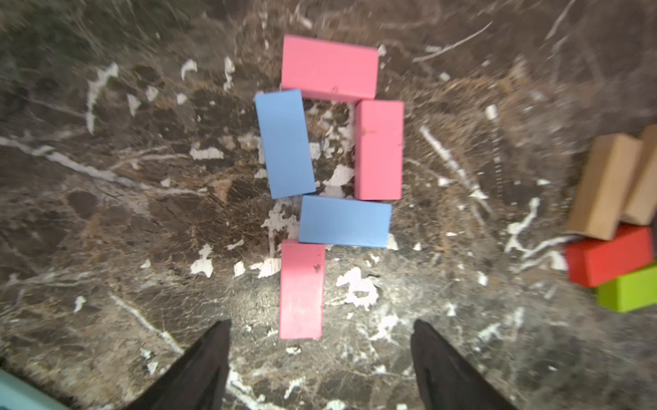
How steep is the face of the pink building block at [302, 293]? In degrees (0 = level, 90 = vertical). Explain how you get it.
Normal (right, down, forward): (0.17, 0.08, -0.98)
Up: (0.16, 0.09, -0.98)
Result: 1 degree
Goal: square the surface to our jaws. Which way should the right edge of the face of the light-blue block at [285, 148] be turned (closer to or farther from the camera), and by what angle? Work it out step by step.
Normal (right, down, forward): (0.18, 0.08, -0.98)
Line between the fingertips: (1.00, 0.00, 0.03)
Result: turn it closer to the camera by 9 degrees
